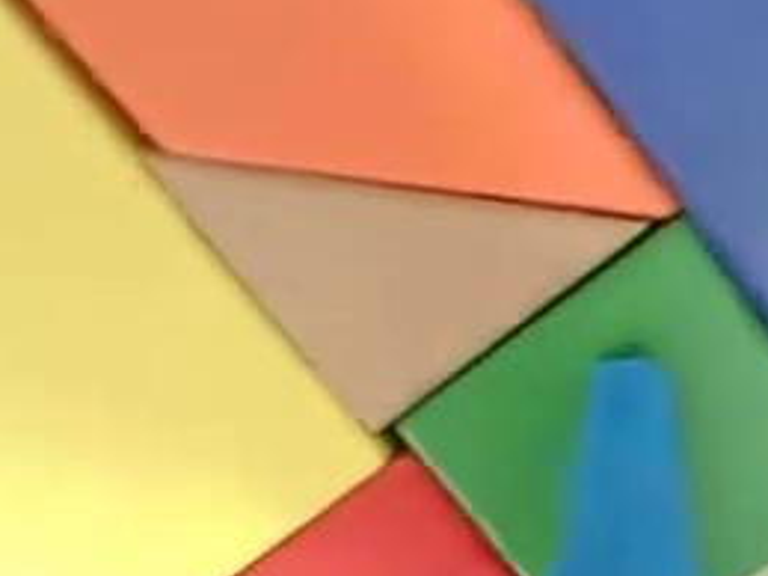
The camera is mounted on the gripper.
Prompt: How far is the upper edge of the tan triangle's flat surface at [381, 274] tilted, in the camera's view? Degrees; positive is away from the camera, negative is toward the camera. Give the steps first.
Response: Normal (right, down, forward): [-0.11, 0.24, -0.96]
Result: -14

